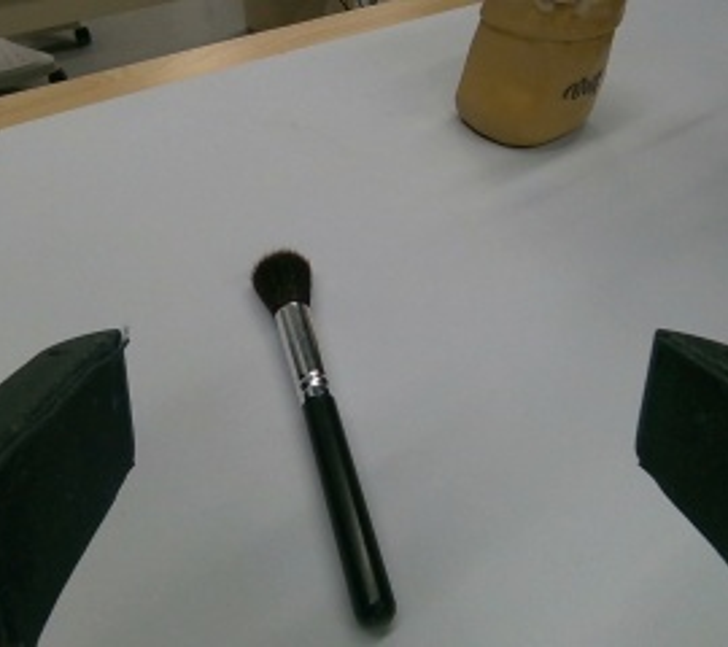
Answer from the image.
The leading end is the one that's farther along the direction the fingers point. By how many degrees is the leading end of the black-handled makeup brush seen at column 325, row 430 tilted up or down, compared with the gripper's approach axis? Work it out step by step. Ends: upper column 275, row 252; lower column 381, row 627
Axis, lower to upper (right, down, forward): (-0.28, -0.71, 0.64)
Fingers: (-0.06, -0.30, 0.95)
Result: up by 30°
